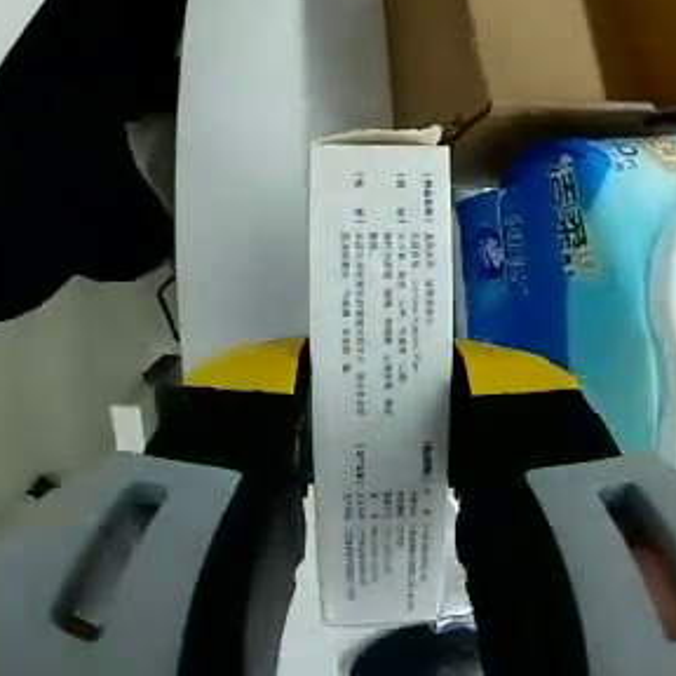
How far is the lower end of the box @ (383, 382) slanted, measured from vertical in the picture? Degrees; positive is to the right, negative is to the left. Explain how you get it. Ends: lower (377, 624); upper (385, 132)
Result: -1
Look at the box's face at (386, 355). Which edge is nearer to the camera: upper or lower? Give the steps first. Normal (right, down, forward): [-0.01, 0.18, -0.98]
Result: upper
